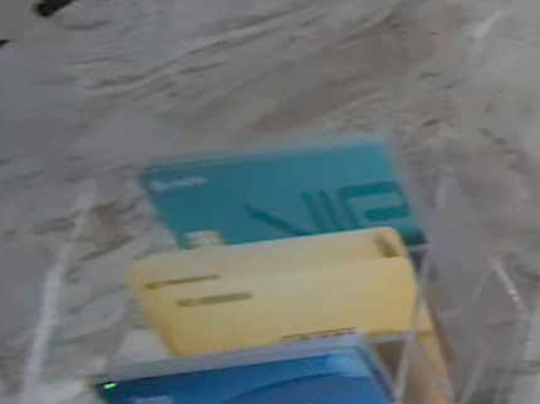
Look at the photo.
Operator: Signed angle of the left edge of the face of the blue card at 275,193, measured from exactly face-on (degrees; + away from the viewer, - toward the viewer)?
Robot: 35
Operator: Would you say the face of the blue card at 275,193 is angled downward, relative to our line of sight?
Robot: Yes
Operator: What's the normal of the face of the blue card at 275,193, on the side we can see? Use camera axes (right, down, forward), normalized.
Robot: [-0.53, 0.41, -0.74]
